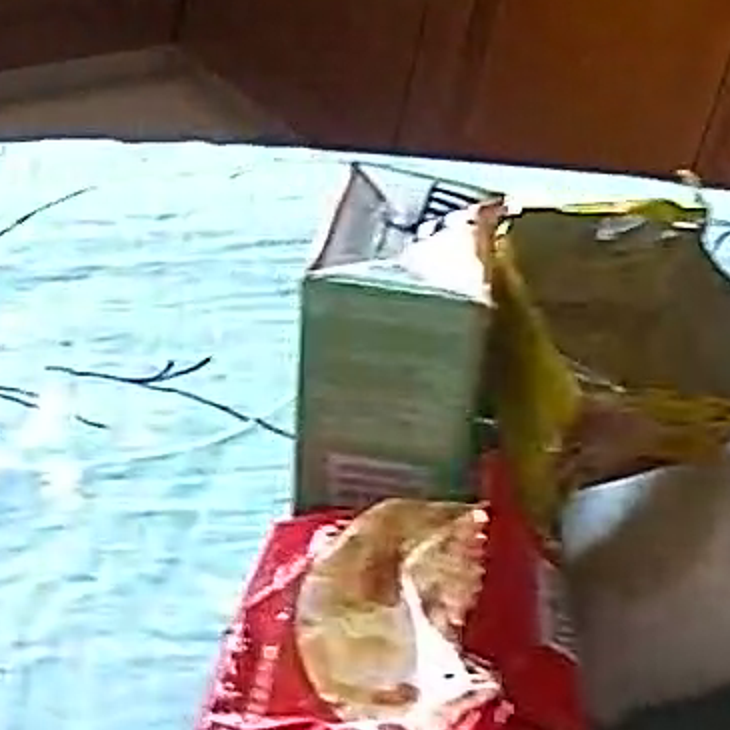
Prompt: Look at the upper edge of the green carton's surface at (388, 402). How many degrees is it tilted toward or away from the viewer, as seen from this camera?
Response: 34 degrees toward the viewer

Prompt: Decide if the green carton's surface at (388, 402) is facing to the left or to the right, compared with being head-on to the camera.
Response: to the left

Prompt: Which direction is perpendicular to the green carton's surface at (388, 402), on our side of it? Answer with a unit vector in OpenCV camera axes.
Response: (-0.23, 0.52, -0.82)

